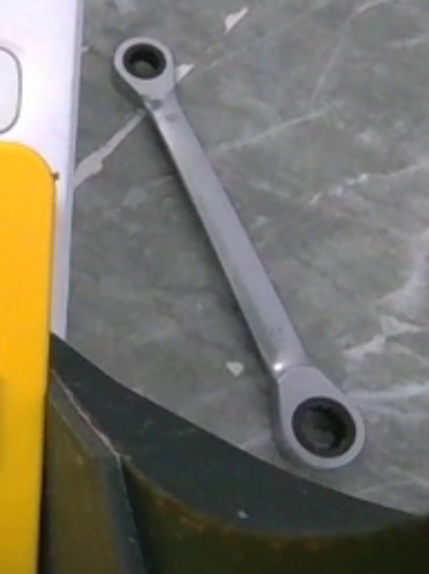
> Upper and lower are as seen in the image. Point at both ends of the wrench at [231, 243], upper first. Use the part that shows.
[133, 38] and [336, 467]
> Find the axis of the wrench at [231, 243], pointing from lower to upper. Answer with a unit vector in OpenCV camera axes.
(-0.38, -0.90, 0.21)
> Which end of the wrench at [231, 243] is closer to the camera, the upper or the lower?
The lower end
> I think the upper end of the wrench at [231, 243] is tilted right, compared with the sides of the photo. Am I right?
No
